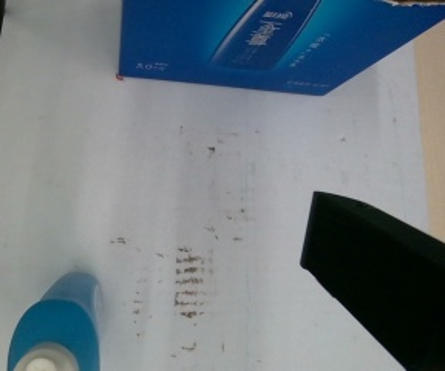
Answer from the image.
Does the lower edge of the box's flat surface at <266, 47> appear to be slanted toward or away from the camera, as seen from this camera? Away from the camera
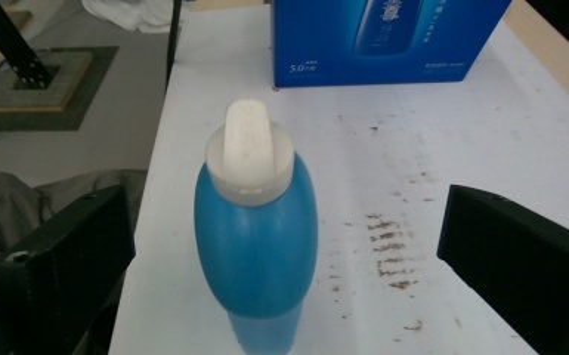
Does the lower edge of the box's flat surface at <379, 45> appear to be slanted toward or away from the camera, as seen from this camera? Away from the camera
